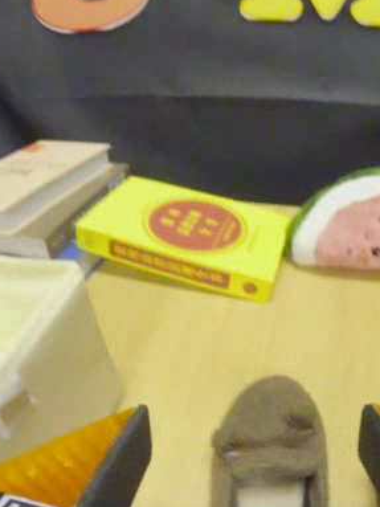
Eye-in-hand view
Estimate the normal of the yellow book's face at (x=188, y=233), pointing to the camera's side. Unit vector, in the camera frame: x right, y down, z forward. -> (0.10, -0.77, -0.62)
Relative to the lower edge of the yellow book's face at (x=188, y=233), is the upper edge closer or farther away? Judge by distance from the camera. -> Farther away.
